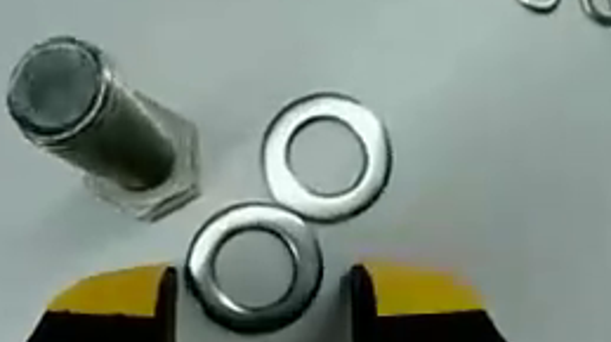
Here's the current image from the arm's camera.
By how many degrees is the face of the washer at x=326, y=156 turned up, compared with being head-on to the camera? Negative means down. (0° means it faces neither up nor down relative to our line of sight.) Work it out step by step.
Normal (right, down, forward): x=0.07, y=-0.16, z=-0.99
Result: 11

